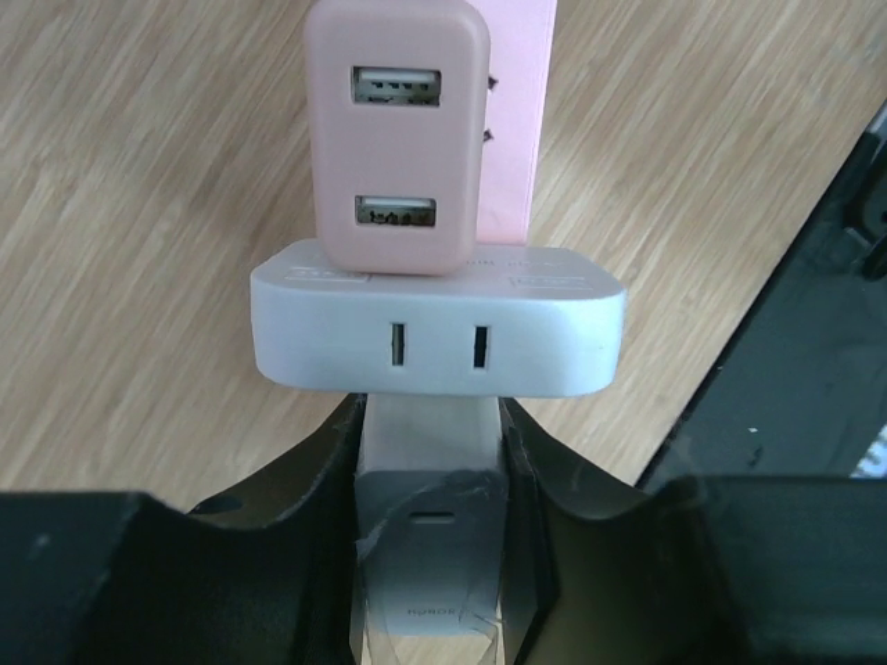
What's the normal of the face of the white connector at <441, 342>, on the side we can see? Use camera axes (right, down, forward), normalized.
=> [0.01, 0.30, -0.95]
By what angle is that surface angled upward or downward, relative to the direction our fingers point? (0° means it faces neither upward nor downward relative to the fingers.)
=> Upward by 32 degrees
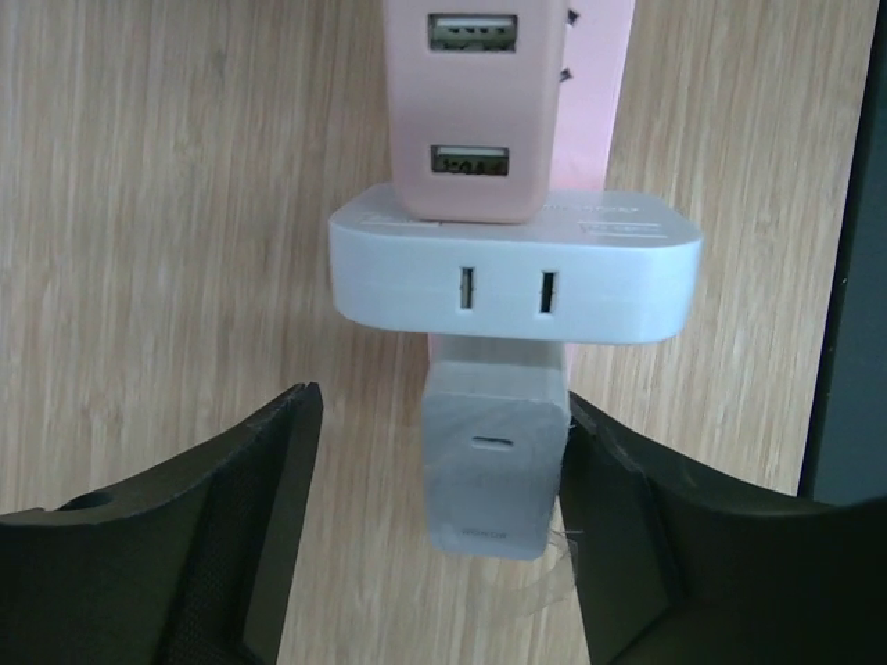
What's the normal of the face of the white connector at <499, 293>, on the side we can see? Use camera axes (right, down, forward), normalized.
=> [-0.13, 0.36, -0.93]
